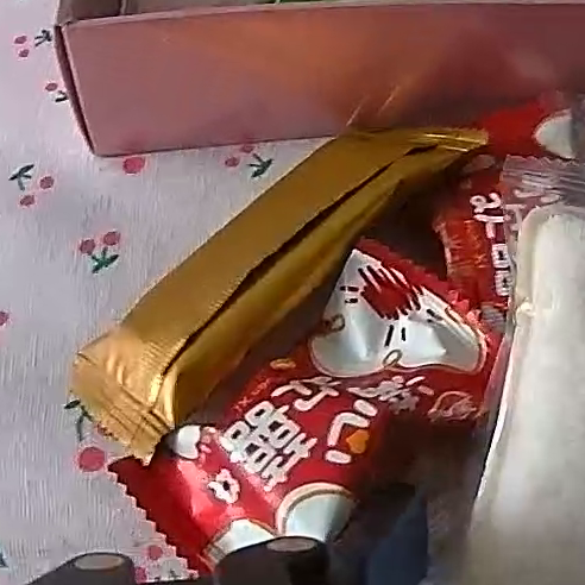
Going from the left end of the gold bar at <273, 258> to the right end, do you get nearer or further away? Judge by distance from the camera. Further away
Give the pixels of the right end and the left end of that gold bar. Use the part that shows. <458, 100> and <96, 424>
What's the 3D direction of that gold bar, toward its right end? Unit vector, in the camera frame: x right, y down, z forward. [0.70, -0.64, 0.31]
